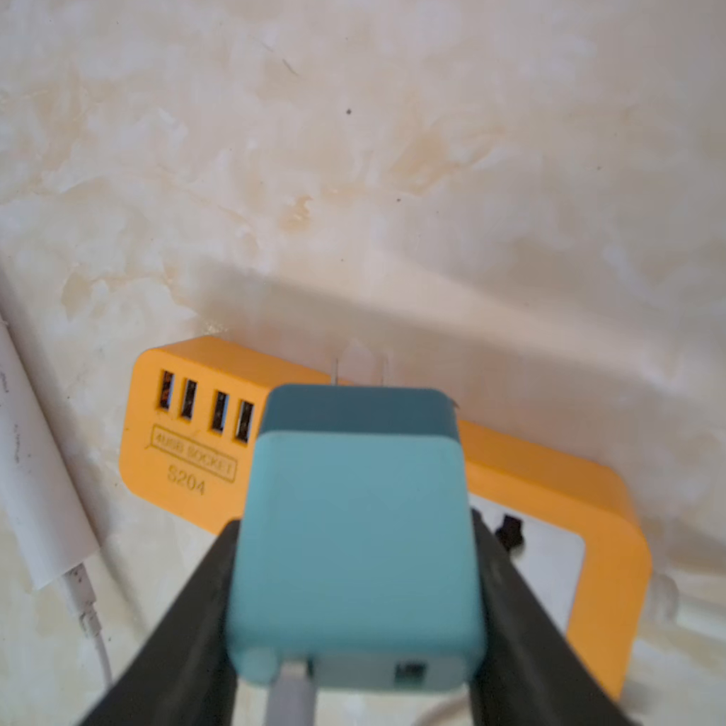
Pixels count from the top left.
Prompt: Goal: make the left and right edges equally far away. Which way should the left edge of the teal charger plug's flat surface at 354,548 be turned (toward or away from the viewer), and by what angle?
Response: turn it away from the viewer by 3 deg

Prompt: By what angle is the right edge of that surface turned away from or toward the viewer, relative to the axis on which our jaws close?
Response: away by 3 deg

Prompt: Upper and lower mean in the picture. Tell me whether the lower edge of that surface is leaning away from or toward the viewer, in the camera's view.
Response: toward

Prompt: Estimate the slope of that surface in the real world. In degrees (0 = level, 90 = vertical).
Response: 49 deg

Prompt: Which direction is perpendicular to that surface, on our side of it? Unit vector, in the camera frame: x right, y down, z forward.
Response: [0.06, -0.57, -0.82]

